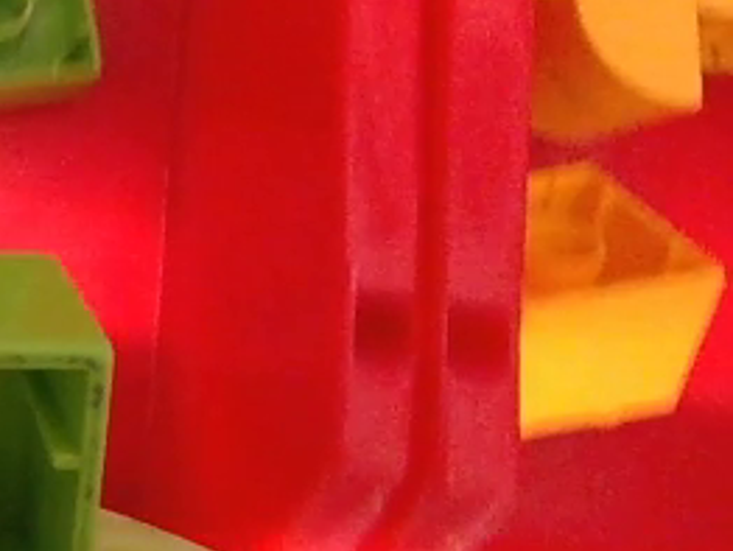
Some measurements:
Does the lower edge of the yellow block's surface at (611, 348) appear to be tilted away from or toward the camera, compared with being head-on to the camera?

Away

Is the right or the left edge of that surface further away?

Right

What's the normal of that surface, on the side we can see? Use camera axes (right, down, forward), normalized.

[0.48, 0.43, -0.76]

